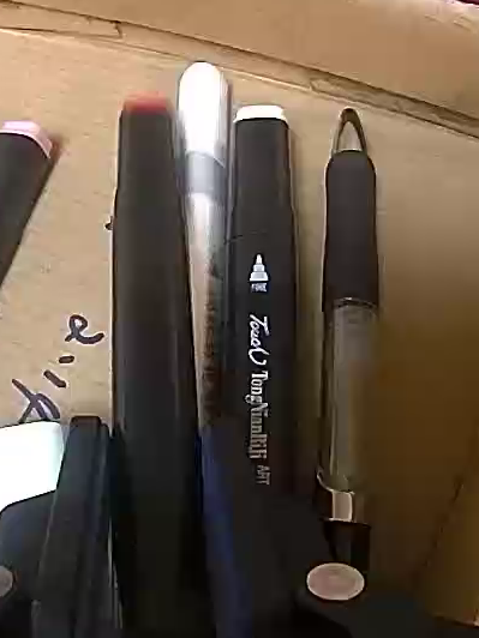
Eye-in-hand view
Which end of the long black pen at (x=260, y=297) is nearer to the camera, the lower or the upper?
the lower end

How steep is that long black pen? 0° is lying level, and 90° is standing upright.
2°

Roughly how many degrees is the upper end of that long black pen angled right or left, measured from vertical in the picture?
0°

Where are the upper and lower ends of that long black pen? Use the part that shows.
(x=257, y=105) and (x=259, y=488)

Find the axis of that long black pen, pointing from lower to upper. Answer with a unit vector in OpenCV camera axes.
(0.01, -0.91, 0.42)

